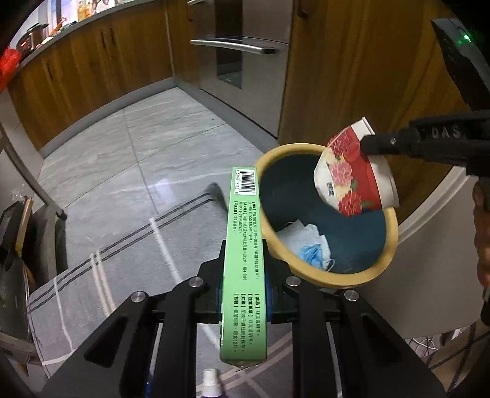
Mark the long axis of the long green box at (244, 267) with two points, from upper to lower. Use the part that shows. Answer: (245, 166) and (243, 366)
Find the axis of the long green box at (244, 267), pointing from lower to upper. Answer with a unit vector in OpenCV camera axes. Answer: [0.01, -0.70, 0.71]
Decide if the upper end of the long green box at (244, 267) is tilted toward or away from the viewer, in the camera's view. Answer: Away.
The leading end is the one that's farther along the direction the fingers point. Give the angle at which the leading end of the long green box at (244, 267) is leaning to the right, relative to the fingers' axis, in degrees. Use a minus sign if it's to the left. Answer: 1
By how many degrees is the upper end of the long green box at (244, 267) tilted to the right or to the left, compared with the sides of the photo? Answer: Right by 1°.
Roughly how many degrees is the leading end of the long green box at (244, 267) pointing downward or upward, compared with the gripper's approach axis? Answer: Up by 30°.
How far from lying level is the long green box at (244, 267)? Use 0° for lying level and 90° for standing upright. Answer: 9°.
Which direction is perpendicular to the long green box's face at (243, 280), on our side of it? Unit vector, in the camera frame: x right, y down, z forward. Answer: [0.03, -0.71, -0.70]
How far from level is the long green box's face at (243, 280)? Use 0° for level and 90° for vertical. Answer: 9°.
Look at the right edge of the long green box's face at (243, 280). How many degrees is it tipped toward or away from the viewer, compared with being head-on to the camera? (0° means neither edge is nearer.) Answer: Away by 2°.
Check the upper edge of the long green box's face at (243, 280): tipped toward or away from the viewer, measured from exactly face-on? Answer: Away.
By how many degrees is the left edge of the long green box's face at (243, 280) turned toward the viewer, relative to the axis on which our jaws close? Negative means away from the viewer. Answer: 1
